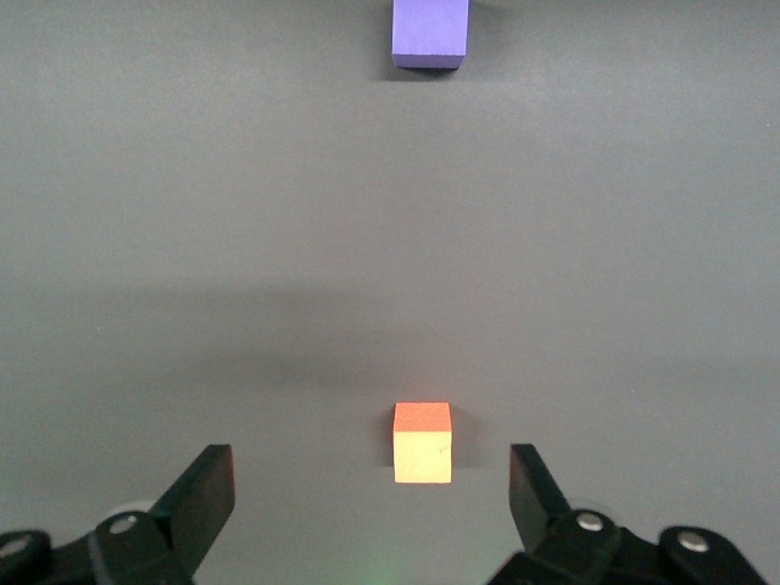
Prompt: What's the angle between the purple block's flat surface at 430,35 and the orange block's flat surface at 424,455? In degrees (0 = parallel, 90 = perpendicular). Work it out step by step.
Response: Normal (right, down, forward): (-0.03, 0.30, -0.95)
Other normal: (-0.04, 0.25, -0.97)
Result: 3°.

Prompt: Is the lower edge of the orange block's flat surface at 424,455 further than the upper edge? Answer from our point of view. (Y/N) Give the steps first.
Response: Normal (right, down, forward): (-0.04, 0.25, -0.97)
Result: Y

